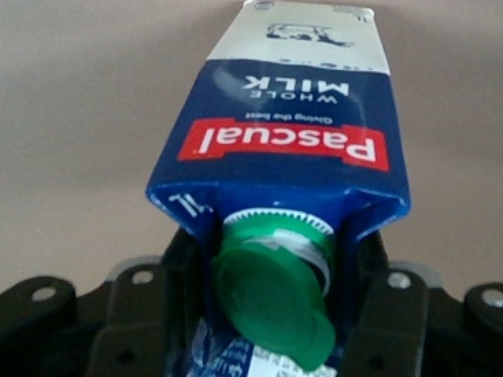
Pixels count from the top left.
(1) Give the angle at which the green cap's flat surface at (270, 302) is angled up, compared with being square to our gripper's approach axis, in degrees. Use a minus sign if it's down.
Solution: -4
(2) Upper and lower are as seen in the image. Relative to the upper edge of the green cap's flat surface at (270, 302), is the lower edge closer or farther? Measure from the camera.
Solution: farther
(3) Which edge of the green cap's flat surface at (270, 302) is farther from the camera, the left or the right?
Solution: left
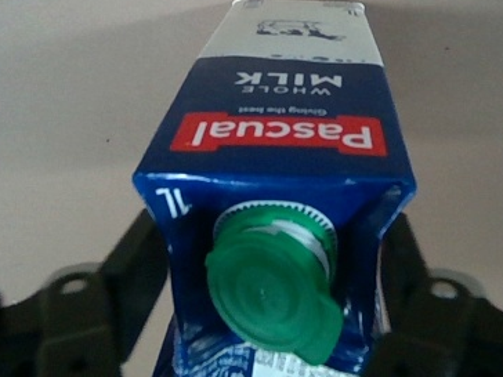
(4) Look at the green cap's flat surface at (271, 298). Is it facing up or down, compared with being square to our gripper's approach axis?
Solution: down
